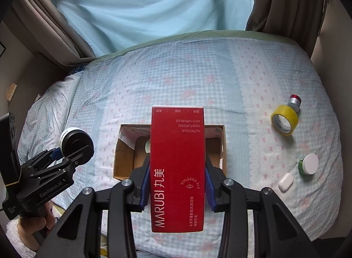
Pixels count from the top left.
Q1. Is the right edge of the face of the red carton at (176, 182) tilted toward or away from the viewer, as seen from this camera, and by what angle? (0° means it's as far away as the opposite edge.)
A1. Away by 2°

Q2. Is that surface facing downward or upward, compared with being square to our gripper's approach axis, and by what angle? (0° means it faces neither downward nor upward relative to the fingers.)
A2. Up by 30°

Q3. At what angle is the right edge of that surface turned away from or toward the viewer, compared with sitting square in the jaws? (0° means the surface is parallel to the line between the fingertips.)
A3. Away by 2°

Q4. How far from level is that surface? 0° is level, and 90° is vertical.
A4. 17°

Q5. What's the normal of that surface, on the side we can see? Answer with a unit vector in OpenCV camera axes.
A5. [0.03, -0.21, -0.98]

